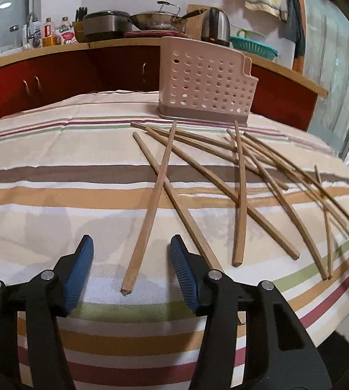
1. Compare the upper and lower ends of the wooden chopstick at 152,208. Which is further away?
upper
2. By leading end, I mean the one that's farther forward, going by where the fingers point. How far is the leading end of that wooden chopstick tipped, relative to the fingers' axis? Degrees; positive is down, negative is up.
-31
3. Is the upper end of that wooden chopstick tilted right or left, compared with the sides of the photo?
right
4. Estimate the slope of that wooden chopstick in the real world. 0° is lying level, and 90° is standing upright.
1°
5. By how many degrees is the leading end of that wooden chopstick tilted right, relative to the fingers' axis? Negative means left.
19
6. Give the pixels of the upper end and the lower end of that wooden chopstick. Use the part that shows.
175,121 and 124,295
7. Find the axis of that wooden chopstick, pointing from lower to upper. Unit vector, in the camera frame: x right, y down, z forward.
x=0.13, y=-0.70, z=0.71
